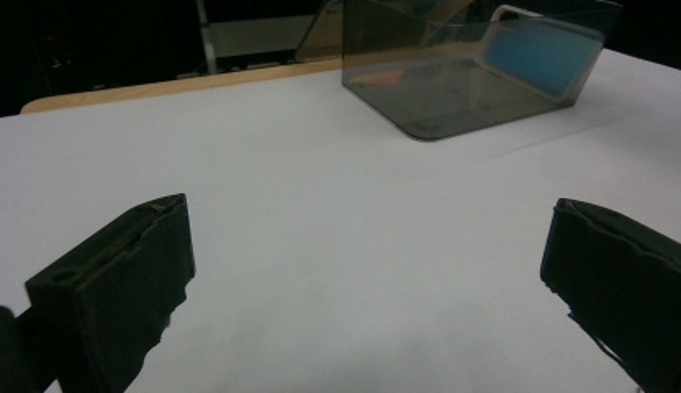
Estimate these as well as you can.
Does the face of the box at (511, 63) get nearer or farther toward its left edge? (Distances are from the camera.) Nearer
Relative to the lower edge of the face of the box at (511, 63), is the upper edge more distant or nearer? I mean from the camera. Nearer
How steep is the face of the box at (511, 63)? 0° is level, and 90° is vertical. 89 degrees
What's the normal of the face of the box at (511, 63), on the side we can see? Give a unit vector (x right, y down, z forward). x=0.44, y=0.58, z=-0.68
